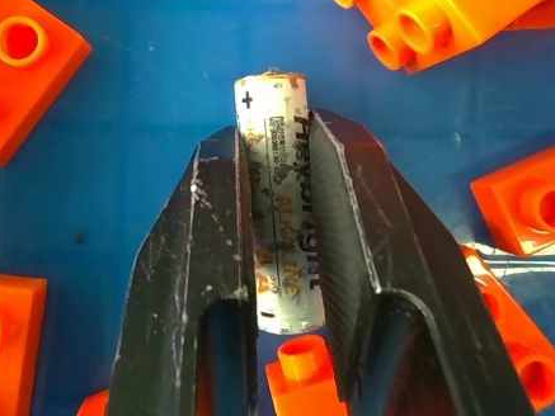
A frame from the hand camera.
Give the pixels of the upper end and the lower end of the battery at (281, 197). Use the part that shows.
(271, 71) and (291, 334)
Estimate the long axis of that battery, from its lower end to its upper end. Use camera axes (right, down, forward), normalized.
(-0.07, -0.99, -0.13)
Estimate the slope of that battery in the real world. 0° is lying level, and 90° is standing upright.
4°
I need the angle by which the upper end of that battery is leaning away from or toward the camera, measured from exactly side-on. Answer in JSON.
{"direction": "toward", "degrees": 7}
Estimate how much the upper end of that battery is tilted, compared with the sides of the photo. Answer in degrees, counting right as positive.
-4
